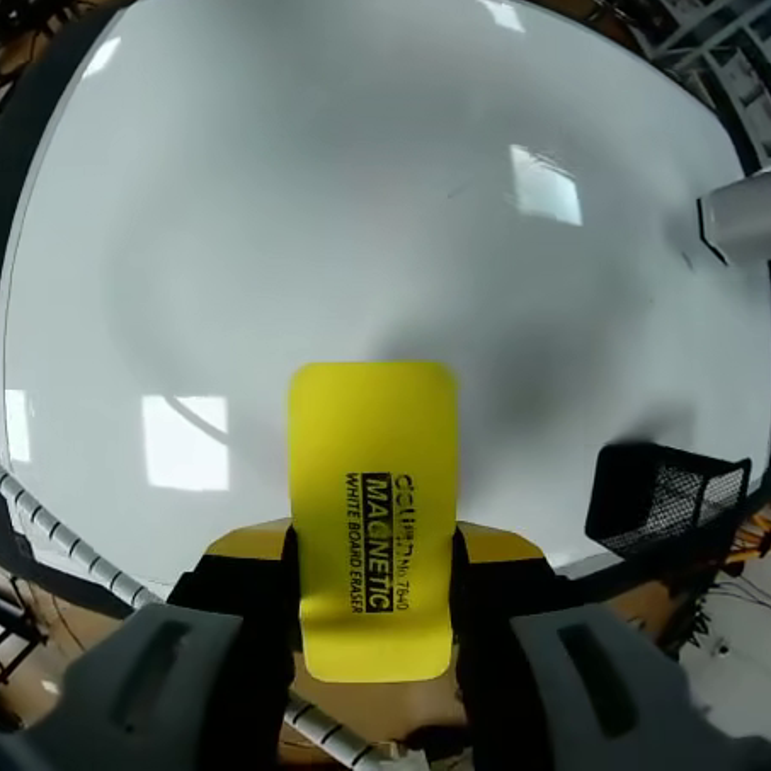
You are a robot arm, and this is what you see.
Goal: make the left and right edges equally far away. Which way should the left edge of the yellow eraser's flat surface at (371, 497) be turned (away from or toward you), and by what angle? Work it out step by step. Normal (right, down, forward): [0.07, -0.15, -0.99]
Result: turn it away from me by 2°
